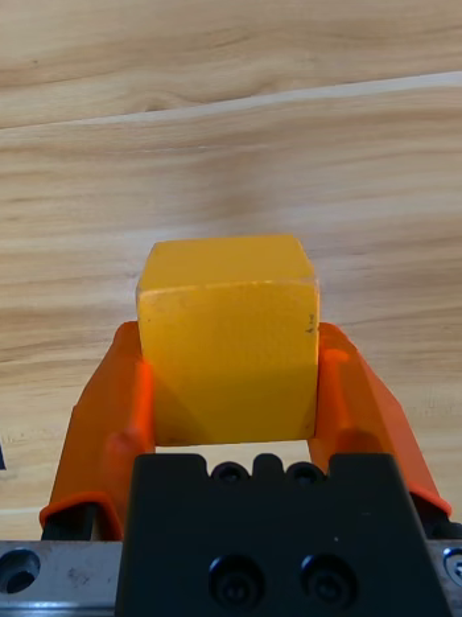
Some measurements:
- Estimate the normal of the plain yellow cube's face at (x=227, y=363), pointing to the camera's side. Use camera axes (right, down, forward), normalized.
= x=0.01, y=0.36, z=-0.93
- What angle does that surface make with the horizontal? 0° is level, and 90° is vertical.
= 6°.
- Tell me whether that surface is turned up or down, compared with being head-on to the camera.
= Down.
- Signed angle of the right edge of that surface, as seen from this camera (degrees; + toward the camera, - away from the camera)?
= 0
